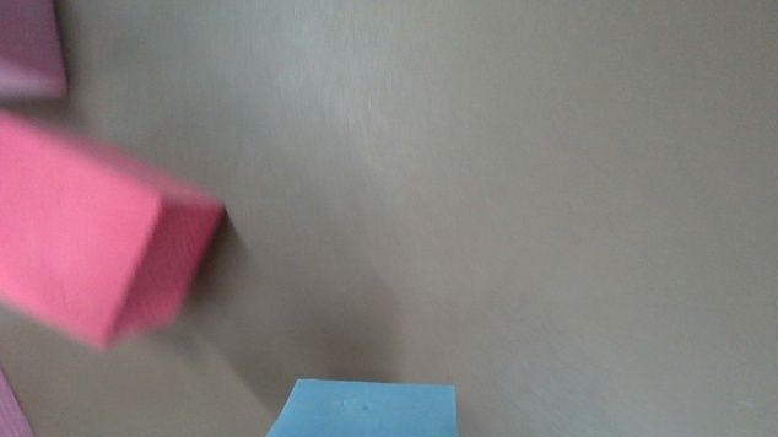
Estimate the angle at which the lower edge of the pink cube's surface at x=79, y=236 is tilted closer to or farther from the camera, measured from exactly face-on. 4 degrees farther
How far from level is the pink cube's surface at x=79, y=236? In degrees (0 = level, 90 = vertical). 1 degree
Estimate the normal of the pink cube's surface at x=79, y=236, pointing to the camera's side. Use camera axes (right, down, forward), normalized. [-0.01, 0.01, -1.00]
